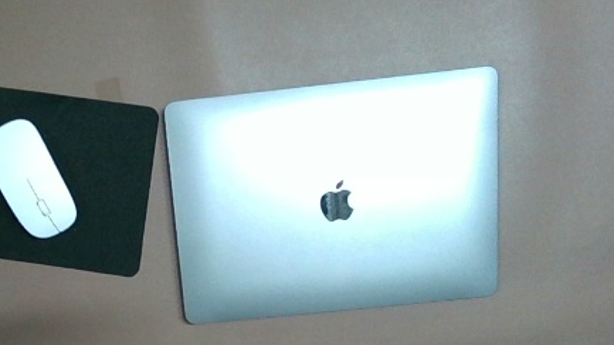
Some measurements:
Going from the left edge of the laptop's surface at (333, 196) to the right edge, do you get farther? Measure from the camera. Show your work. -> Normal (right, down, forward): [0.21, -0.06, -0.98]
Result: yes
